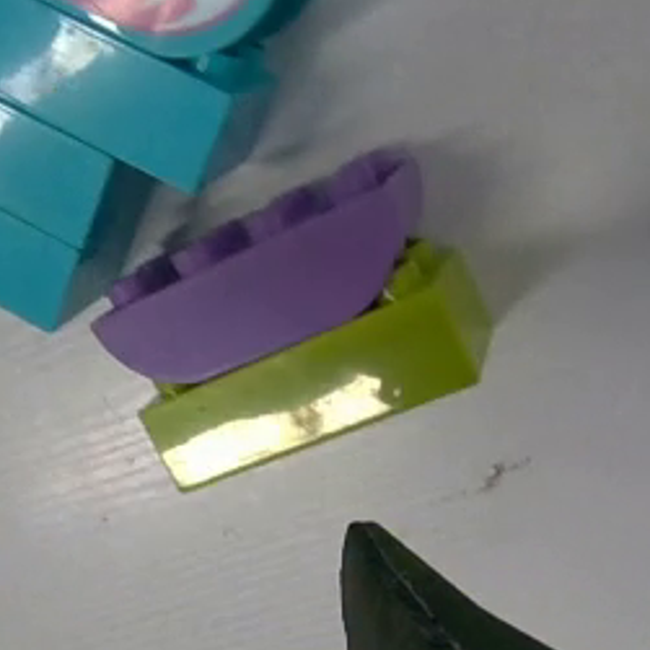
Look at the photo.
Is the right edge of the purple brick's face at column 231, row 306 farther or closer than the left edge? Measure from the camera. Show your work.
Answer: Normal (right, down, forward): x=-0.24, y=0.28, z=-0.93
Result: closer
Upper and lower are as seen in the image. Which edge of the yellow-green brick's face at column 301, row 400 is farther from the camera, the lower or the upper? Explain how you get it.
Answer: Normal (right, down, forward): x=-0.20, y=0.31, z=-0.93
Result: lower
